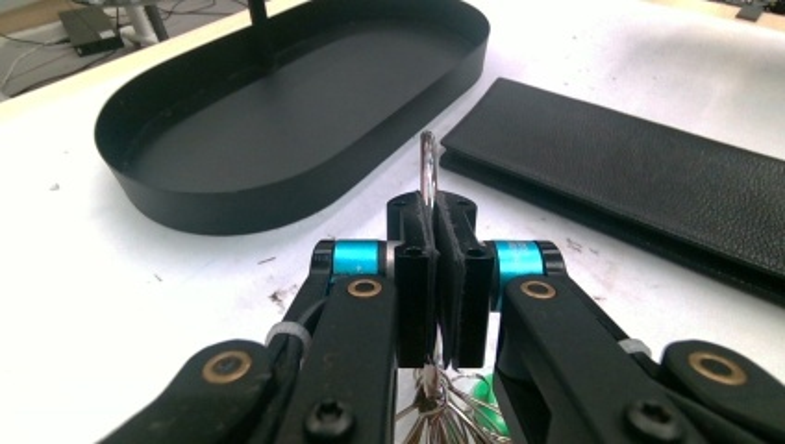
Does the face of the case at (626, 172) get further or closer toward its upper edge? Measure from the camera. further
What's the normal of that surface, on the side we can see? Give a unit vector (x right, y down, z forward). x=0.00, y=-0.66, z=-0.75
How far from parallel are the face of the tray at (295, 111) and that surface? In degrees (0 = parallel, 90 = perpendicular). 1°
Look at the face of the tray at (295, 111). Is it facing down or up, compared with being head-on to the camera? up
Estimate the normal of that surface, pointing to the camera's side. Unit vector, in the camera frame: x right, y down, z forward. x=0.02, y=-0.66, z=-0.75
